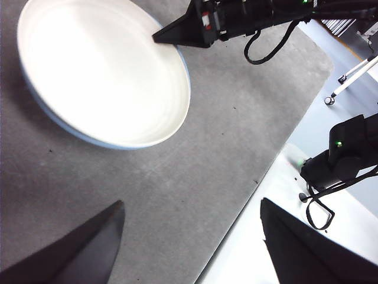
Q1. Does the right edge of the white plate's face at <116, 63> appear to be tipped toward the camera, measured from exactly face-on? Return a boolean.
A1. false

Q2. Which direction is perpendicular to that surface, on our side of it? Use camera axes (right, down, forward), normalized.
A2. [0.57, 0.03, -0.82]

